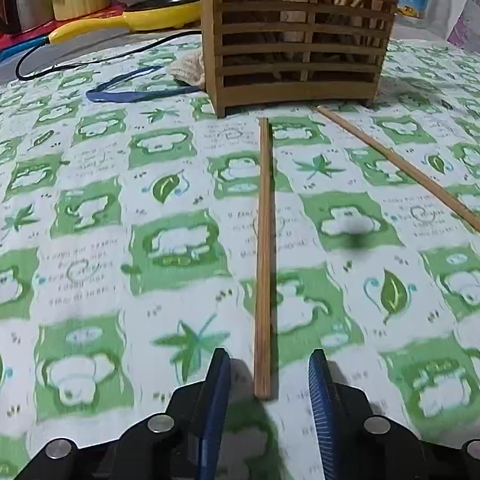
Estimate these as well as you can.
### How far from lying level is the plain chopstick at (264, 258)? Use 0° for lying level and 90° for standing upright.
0 degrees.

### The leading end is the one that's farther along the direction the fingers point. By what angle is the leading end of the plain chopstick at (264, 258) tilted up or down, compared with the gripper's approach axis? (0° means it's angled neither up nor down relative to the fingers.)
Up by 38 degrees.

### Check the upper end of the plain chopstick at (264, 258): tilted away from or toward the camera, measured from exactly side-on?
Away.

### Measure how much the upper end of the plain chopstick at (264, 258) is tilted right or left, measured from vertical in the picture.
Right by 1 degree.

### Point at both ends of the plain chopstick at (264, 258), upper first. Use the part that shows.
(267, 117) and (262, 399)

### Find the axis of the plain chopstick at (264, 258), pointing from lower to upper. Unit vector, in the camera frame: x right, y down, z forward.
(0.06, -0.74, 0.67)

